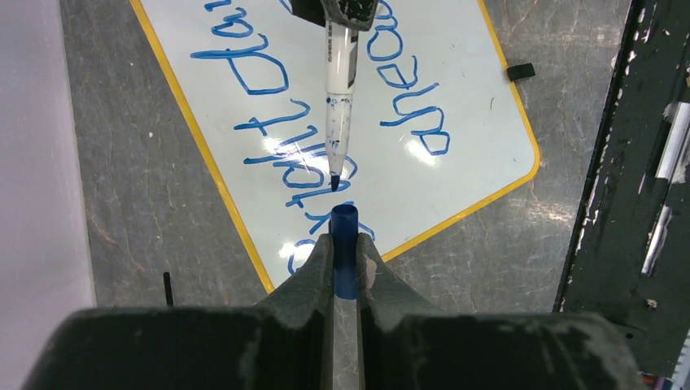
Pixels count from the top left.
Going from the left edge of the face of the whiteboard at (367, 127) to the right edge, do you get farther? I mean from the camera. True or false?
True
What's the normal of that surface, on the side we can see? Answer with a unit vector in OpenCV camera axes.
[0.32, -0.05, -0.95]
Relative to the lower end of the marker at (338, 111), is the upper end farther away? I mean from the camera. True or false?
False
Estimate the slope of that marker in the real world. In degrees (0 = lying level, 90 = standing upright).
13 degrees
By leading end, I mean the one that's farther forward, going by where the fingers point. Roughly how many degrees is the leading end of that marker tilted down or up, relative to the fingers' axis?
68 degrees up
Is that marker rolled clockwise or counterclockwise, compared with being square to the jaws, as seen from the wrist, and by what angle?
5 degrees clockwise
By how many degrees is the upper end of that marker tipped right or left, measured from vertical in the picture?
3 degrees right
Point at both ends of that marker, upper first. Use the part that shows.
(344, 22) and (334, 191)
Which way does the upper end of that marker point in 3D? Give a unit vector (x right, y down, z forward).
[0.07, -0.88, -0.48]
